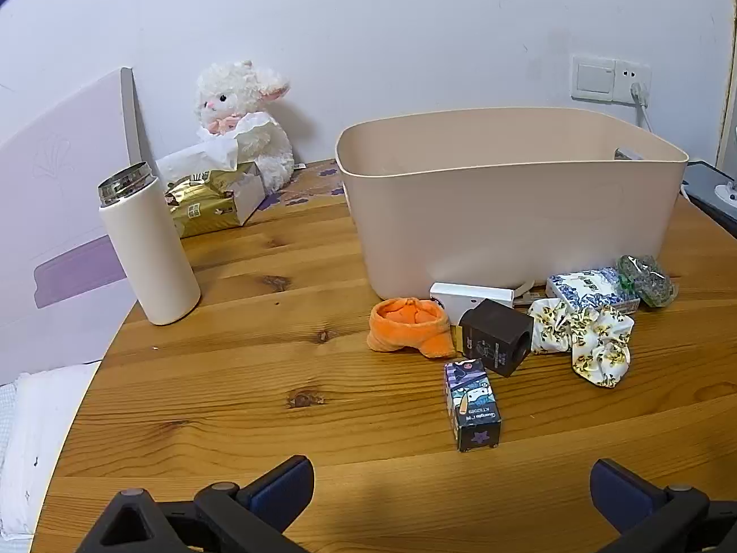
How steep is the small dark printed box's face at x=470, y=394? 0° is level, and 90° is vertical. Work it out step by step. Normal (right, down, forward): (-0.16, -0.84, -0.52)
Up: (-0.16, -0.83, -0.53)
Result: 1°.
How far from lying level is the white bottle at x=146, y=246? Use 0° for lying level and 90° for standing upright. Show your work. Ends: upper x=120, y=171; lower x=178, y=319
Axis, lower to upper (right, down, forward): (-0.13, -0.83, -0.54)
Up: (-0.16, -0.83, -0.53)
Result: 88°.
